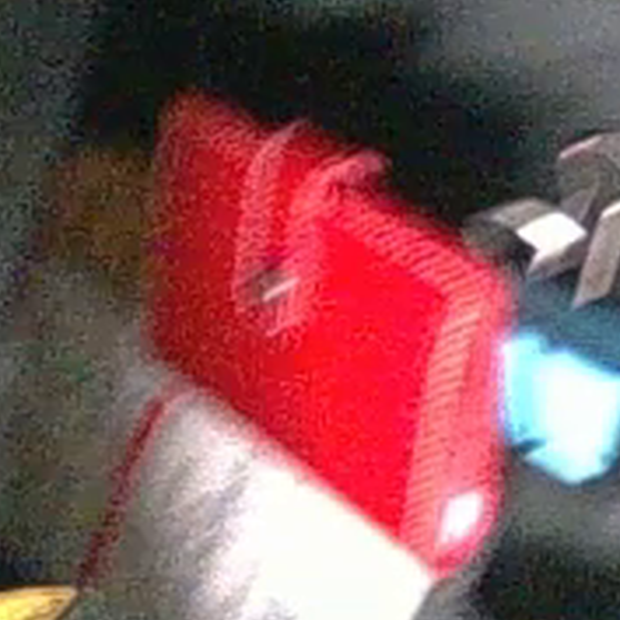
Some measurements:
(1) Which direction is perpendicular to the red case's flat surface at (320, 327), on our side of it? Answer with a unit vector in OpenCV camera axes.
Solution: [-0.76, 0.32, -0.56]
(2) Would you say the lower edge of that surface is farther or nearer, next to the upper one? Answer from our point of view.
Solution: farther
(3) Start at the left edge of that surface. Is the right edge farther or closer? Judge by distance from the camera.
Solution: closer
